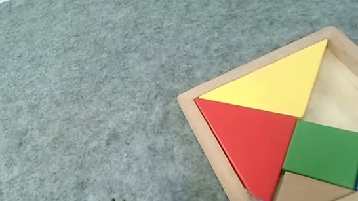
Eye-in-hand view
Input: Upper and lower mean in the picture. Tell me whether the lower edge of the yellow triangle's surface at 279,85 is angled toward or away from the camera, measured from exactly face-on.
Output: Toward
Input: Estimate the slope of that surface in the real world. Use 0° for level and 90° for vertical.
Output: 1°
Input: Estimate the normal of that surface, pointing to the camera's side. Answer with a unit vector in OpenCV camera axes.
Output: x=-0.20, y=-0.63, z=-0.75
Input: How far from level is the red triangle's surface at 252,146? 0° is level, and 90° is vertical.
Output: 0°
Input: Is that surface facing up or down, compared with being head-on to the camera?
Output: Up
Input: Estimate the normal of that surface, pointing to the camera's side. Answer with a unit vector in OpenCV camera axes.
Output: x=-0.21, y=-0.62, z=-0.76
